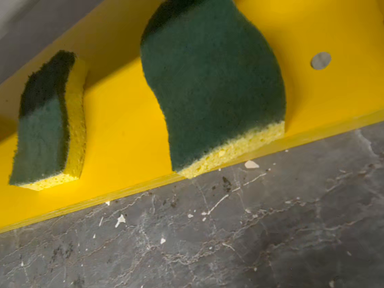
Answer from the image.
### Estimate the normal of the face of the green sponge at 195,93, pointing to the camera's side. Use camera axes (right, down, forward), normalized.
(-0.49, -0.35, -0.80)

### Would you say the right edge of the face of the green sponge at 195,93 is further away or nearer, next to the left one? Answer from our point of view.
Nearer

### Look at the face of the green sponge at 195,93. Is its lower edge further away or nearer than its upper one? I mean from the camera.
Nearer

